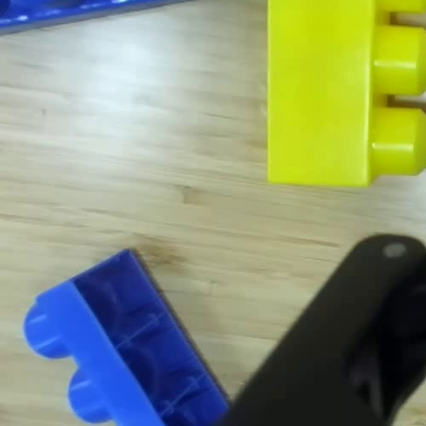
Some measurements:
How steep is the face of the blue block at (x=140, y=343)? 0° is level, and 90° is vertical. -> 83 deg
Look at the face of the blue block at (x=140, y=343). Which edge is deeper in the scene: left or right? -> the right edge
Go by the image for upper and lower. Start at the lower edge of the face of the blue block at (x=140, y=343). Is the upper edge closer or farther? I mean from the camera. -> farther
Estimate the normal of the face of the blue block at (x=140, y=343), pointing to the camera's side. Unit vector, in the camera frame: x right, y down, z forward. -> x=0.70, y=-0.35, z=-0.63
